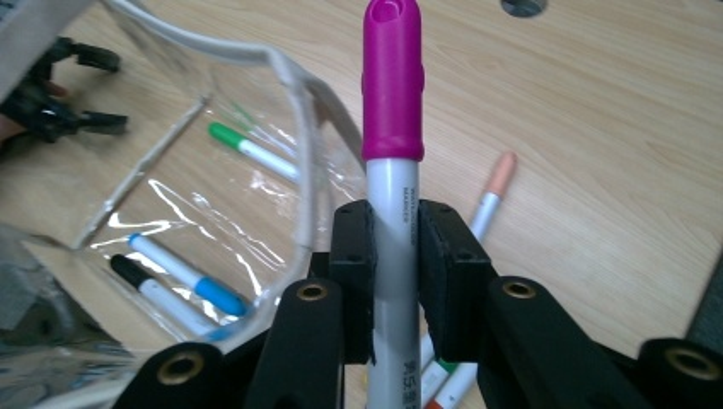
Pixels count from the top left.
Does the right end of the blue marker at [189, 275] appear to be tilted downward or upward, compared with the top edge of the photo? down
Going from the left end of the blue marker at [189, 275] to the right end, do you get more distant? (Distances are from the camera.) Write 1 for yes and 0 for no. 0
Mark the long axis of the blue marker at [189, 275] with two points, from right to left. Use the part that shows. [244, 312] and [130, 236]
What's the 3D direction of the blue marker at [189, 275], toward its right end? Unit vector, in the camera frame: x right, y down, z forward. x=0.86, y=0.45, z=-0.24
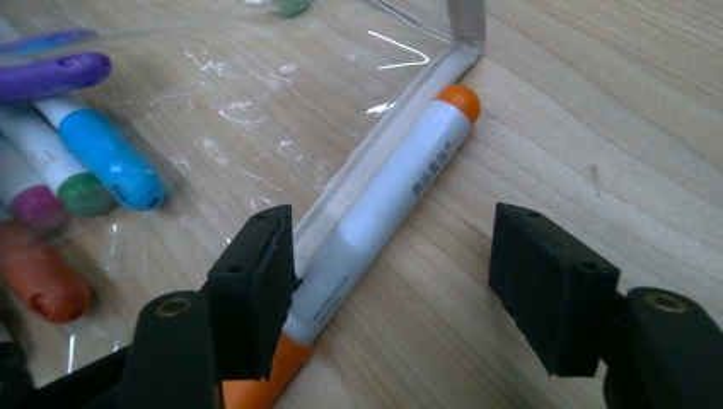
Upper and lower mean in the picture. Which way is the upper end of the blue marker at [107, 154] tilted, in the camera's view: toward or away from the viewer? away
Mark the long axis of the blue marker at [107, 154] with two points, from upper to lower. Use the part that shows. [46, 93] and [158, 205]
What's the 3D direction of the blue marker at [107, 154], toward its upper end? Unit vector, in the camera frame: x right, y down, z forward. x=-0.75, y=-0.63, z=0.20
